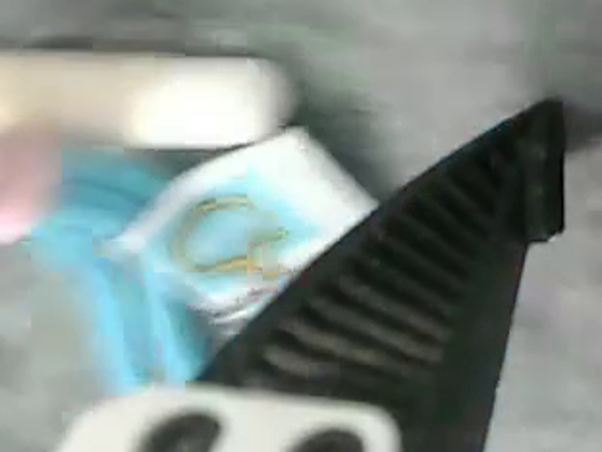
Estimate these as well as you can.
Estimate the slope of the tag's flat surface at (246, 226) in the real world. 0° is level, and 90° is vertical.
4 degrees

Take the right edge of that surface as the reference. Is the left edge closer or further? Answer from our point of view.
further

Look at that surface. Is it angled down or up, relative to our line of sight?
down

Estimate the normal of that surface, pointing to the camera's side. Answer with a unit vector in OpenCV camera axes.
[-0.23, 0.66, -0.71]

